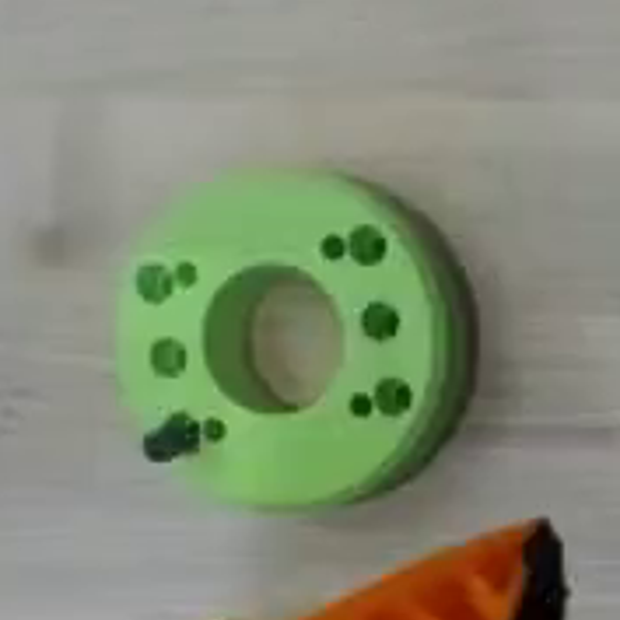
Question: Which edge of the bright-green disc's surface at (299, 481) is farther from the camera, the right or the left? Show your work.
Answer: Normal (right, down, forward): x=-0.46, y=-0.07, z=-0.89
Result: the left edge

